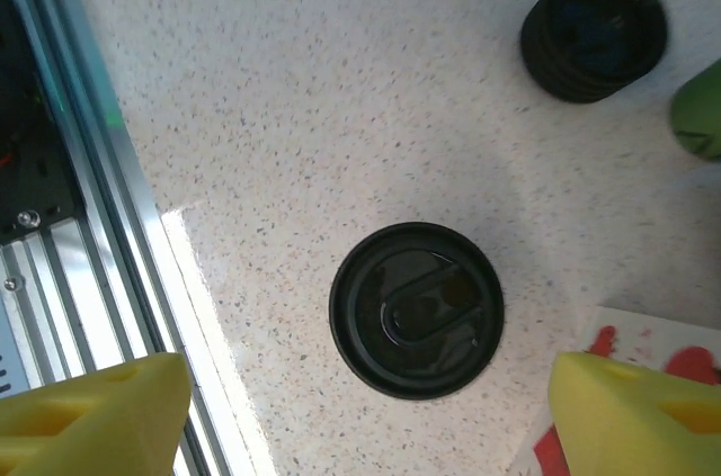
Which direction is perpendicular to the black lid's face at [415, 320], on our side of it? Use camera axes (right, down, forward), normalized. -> (-0.04, -0.11, -0.99)
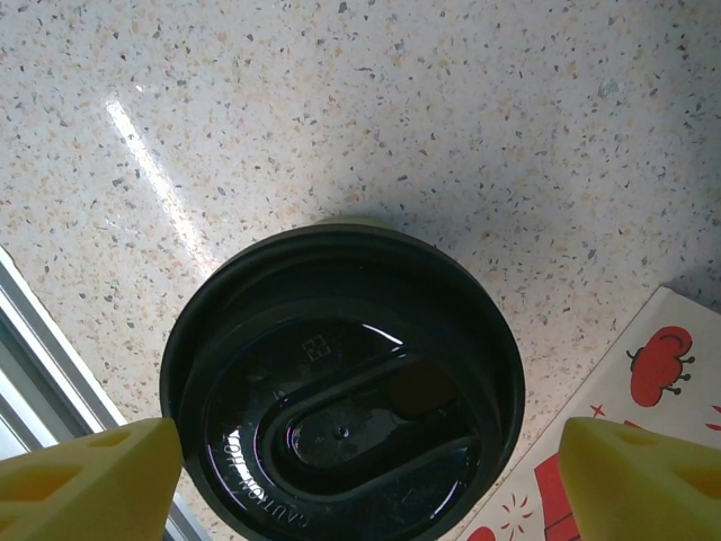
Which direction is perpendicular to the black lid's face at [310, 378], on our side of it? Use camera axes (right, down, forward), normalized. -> (-0.04, 0.29, -0.96)
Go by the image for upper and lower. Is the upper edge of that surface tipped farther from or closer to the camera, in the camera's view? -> closer to the camera
